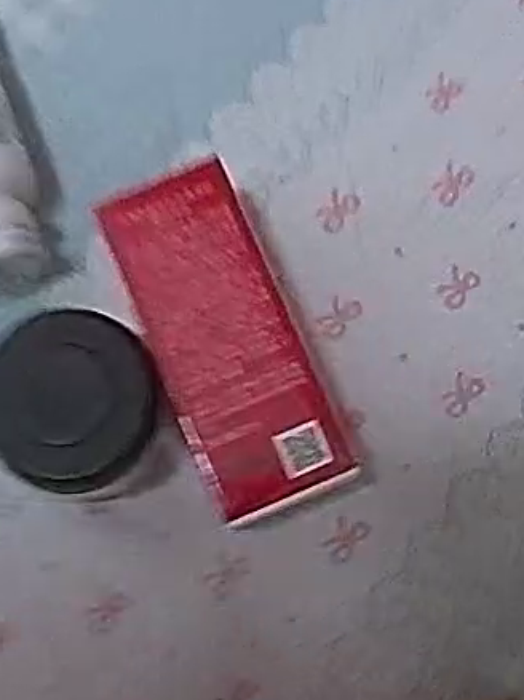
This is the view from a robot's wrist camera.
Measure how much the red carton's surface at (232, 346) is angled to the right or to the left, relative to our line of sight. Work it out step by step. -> Normal (right, down, forward): x=0.01, y=-0.19, z=-0.98
Result: to the left by 1 deg
